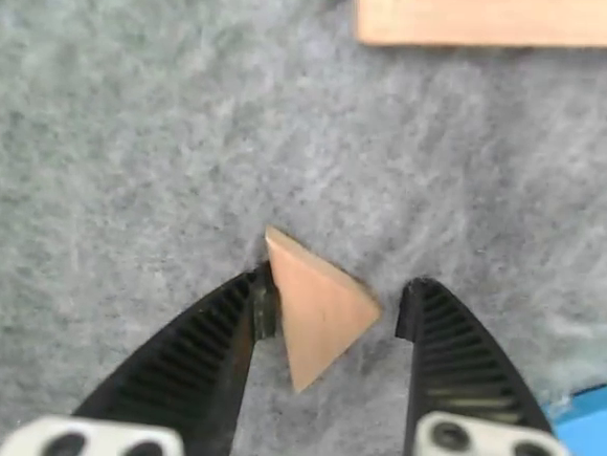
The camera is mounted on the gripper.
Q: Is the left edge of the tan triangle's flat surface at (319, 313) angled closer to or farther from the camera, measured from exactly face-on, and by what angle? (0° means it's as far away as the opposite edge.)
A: Farther from the camera by 4°
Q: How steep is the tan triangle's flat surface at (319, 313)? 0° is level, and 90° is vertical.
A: 6°
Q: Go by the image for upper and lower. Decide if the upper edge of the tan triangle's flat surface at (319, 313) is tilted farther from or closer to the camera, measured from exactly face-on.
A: Closer to the camera
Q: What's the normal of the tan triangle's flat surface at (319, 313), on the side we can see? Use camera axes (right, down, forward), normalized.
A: [-0.09, 0.44, -0.89]
